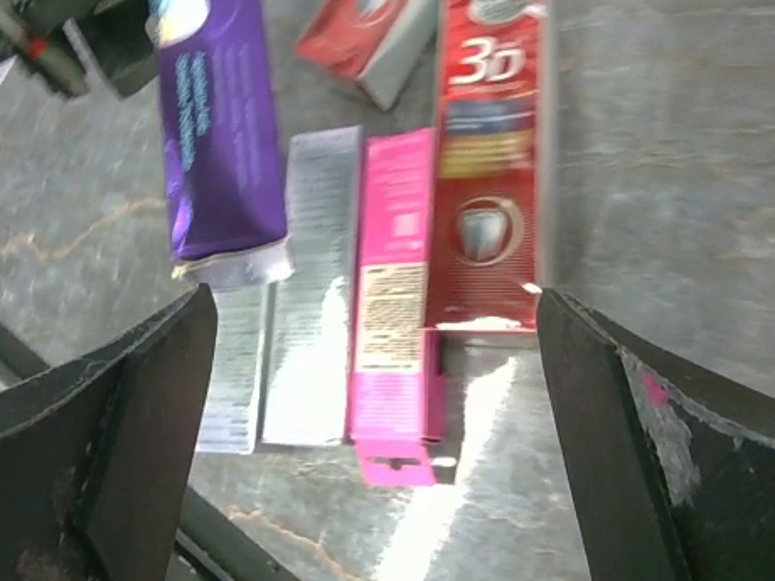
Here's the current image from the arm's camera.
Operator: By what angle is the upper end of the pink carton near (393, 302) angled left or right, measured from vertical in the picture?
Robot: left by 1°
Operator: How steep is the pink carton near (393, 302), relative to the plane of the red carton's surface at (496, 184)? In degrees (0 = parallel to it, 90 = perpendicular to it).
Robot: 2°
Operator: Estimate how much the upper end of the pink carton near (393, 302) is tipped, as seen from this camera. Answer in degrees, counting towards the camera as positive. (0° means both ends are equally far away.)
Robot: -14
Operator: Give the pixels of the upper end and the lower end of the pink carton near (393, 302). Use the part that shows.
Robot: (389, 129) and (398, 485)
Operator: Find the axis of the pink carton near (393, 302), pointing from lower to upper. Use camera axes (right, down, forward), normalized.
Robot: (-0.02, -0.97, 0.24)
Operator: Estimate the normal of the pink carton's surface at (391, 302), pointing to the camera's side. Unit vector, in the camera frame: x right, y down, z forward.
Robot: (-0.41, -0.23, -0.88)
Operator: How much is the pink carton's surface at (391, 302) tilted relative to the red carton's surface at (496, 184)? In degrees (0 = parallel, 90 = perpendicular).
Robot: 2°
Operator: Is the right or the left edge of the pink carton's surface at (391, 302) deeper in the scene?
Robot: the left edge
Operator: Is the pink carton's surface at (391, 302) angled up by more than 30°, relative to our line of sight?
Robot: no
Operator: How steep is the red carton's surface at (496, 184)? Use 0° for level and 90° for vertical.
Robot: 2°
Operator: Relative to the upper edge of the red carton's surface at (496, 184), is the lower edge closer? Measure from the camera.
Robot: yes
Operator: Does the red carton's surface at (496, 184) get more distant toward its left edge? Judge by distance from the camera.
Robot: yes
